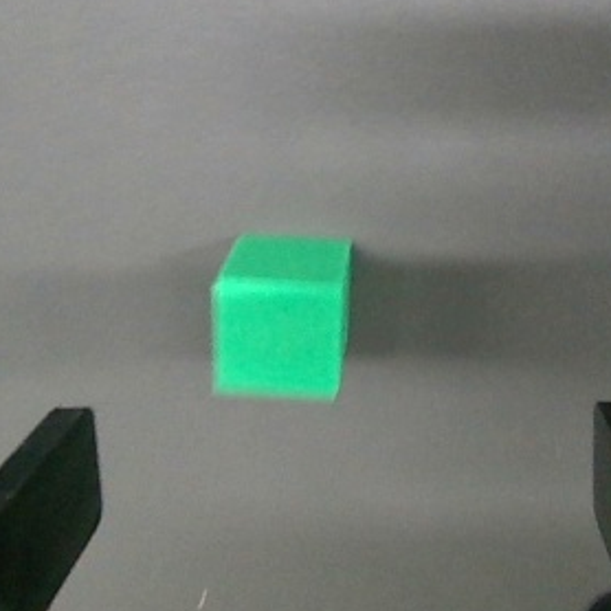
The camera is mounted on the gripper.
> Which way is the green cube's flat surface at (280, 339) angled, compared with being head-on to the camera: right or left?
Left.
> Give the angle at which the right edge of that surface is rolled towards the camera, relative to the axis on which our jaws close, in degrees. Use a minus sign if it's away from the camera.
1
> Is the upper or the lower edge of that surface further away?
Lower.
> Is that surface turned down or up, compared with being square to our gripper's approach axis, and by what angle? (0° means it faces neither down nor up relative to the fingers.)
Down by 10 degrees.
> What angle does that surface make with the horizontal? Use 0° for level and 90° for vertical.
0 degrees.
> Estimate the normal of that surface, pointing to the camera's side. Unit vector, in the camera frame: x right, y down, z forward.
x=-0.12, y=0.44, z=-0.89
